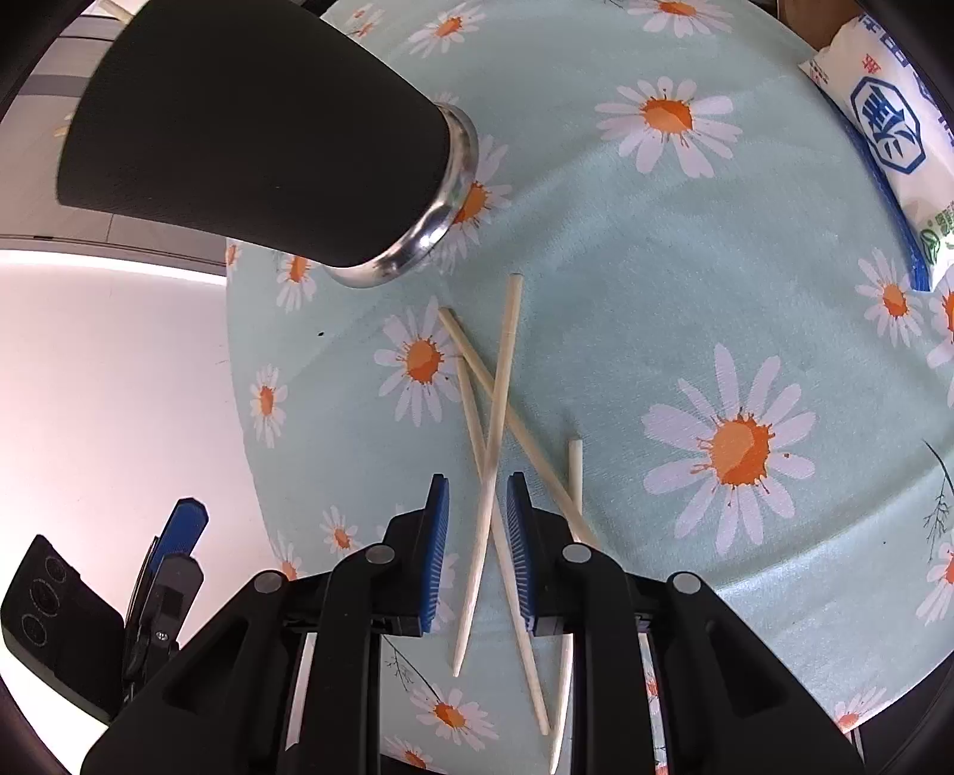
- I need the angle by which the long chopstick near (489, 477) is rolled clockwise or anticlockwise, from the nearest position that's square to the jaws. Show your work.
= Ends: upper (515, 274); lower (457, 677)
Axis, lower to upper (right, down, forward): x=0.12, y=-0.99, z=-0.08
Fingers: x=-0.01, y=-0.24, z=0.97
Result: clockwise by 7°
